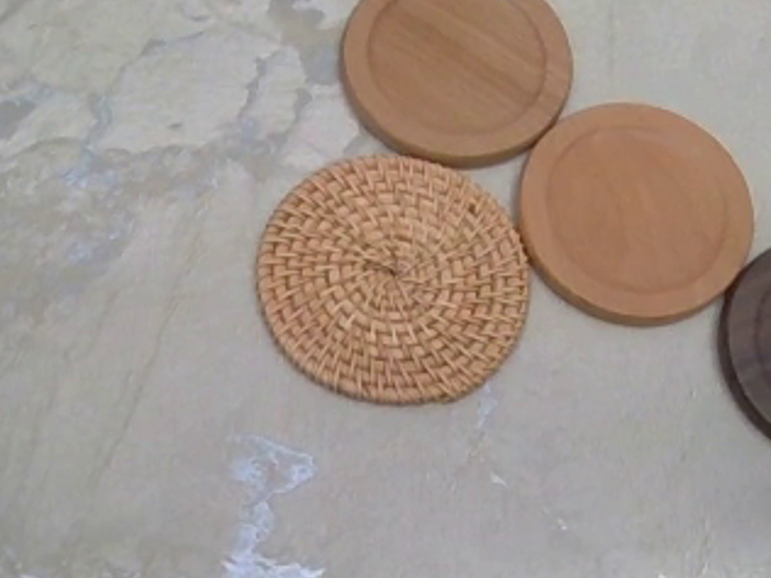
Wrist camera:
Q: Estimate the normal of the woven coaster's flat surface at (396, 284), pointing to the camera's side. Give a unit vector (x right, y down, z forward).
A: x=0.08, y=-0.44, z=-0.90
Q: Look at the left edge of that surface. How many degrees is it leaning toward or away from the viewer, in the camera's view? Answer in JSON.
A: {"direction": "toward", "degrees": 6}
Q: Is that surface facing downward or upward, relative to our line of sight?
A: Up
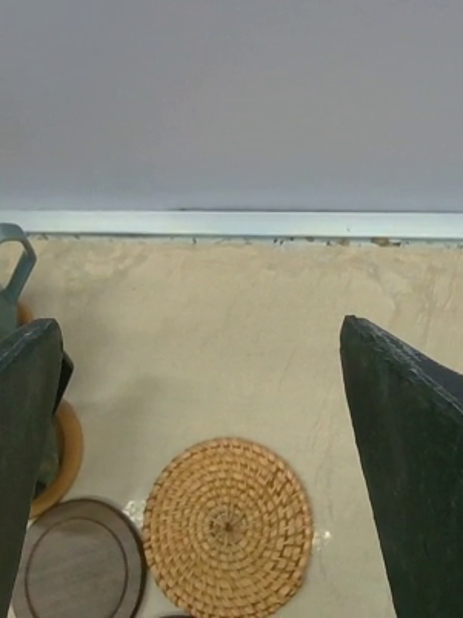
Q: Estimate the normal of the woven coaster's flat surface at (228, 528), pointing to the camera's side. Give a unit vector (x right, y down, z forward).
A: x=-0.16, y=-0.35, z=-0.92
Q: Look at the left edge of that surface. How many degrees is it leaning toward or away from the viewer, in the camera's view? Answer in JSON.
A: {"direction": "away", "degrees": 9}
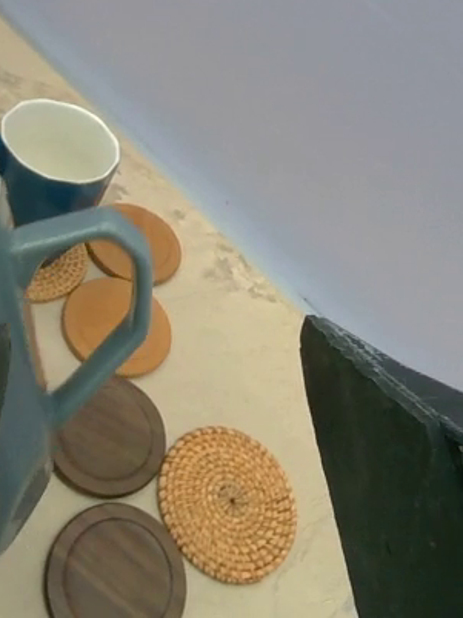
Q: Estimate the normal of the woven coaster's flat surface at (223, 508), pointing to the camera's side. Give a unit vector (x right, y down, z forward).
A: x=0.45, y=-0.54, z=-0.71
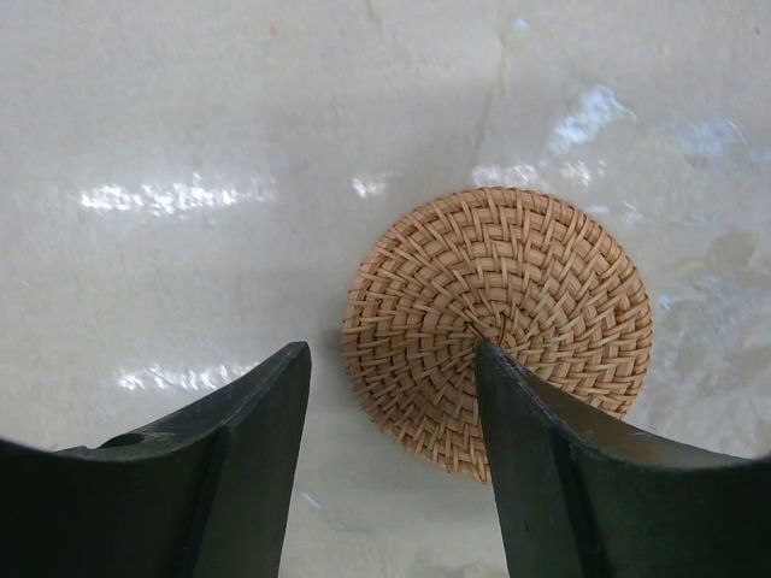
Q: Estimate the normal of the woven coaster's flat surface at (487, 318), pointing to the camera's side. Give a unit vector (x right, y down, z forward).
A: x=-0.11, y=0.12, z=-0.99
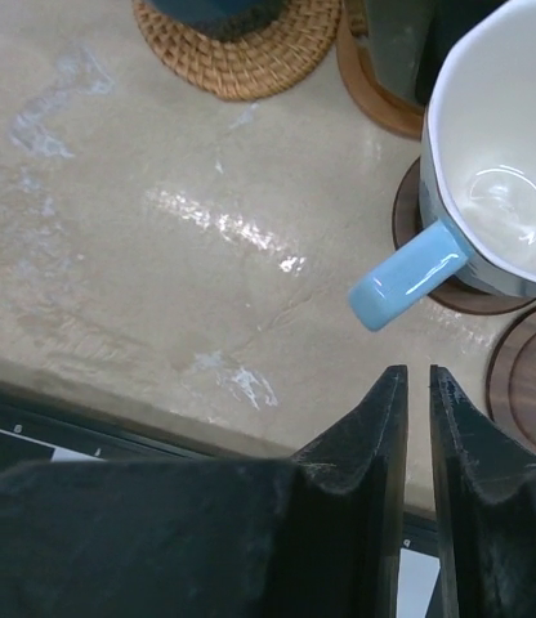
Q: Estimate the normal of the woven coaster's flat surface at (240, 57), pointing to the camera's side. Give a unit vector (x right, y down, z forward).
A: x=-0.24, y=0.00, z=-0.97
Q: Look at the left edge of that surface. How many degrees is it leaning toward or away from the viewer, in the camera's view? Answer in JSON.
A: {"direction": "away", "degrees": 16}
